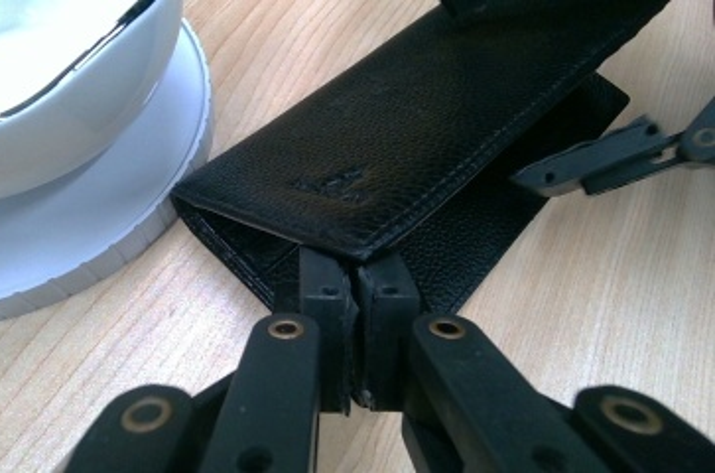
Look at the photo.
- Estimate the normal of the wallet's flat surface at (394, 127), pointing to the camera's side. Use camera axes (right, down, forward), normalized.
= x=-0.18, y=-0.69, z=-0.71
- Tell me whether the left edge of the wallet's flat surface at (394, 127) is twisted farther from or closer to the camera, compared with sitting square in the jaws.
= farther
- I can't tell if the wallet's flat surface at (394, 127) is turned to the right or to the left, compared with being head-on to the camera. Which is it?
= left
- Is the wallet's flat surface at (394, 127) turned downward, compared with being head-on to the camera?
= no
